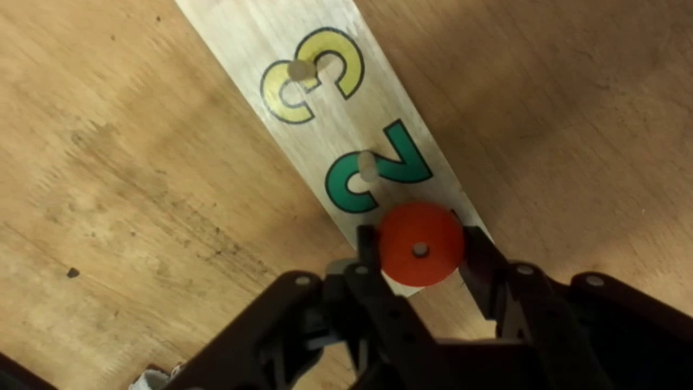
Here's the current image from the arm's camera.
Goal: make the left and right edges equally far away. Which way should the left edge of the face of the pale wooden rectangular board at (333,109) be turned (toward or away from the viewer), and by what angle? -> Turn it 3° toward the viewer.
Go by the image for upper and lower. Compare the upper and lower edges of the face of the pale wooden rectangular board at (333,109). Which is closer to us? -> Upper.
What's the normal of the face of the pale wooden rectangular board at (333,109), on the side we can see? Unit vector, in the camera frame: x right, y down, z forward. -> x=-0.02, y=0.35, z=-0.94
